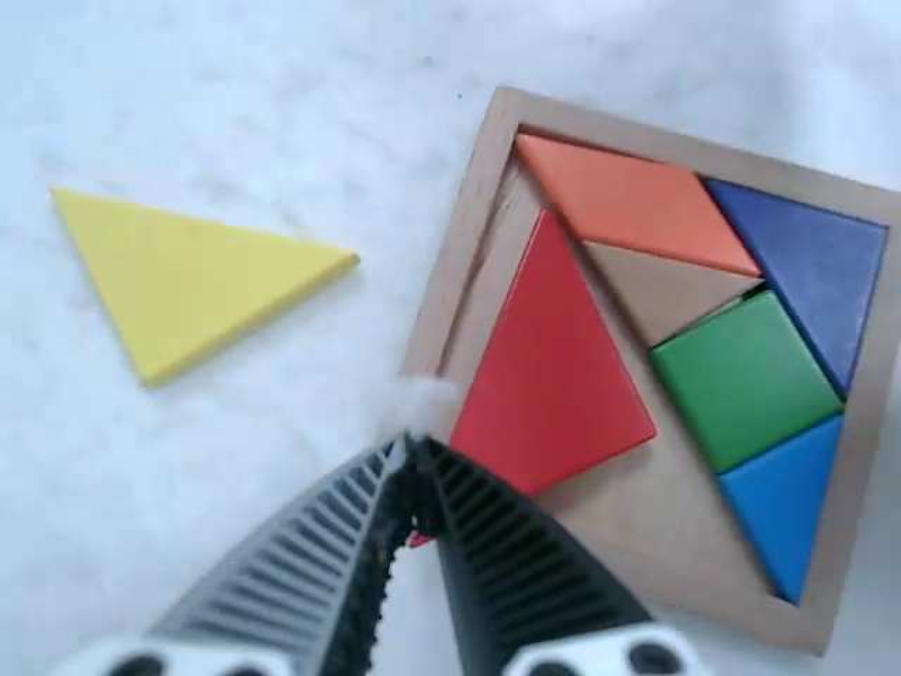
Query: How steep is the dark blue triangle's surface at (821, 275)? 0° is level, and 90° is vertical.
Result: 3 degrees
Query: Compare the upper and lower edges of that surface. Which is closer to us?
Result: the lower edge
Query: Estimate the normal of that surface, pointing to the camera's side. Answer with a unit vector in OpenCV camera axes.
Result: [-0.06, -0.14, -0.99]
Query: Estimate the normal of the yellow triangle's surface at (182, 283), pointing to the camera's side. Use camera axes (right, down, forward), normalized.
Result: [-0.10, -0.19, -0.98]
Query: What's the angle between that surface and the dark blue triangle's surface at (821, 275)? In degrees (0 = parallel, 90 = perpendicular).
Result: 3 degrees
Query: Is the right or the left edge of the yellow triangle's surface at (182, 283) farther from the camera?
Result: the left edge
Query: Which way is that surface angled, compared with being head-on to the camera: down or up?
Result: up
